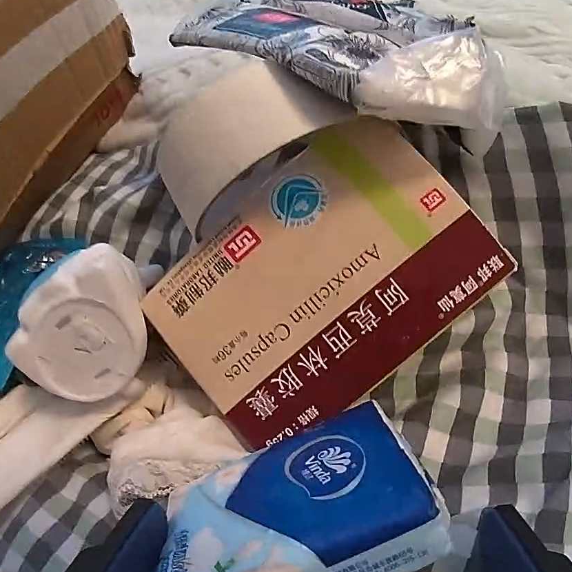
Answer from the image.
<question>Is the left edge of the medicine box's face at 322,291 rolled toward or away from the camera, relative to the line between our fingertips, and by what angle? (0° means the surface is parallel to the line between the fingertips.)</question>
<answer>away by 7 degrees</answer>
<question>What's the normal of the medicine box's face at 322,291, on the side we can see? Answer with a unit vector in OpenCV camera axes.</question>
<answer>(-0.21, -0.11, -0.97)</answer>
